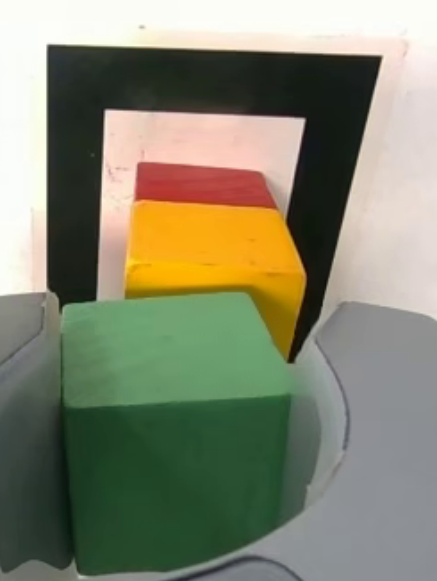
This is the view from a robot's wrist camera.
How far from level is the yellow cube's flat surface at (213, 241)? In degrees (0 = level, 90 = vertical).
90 degrees
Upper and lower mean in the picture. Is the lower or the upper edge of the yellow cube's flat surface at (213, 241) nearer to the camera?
lower
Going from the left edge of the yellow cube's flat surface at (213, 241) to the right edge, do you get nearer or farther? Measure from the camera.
farther
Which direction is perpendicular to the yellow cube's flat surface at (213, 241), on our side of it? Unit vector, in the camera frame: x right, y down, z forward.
x=0.13, y=-0.88, z=-0.45
